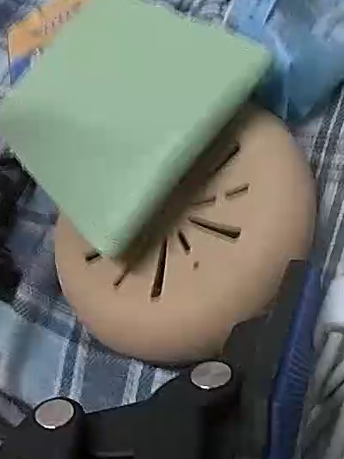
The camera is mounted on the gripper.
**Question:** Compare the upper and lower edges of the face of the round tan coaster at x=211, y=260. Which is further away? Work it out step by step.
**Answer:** Normal (right, down, forward): (-0.47, -0.40, -0.79)
Result: The upper edge.

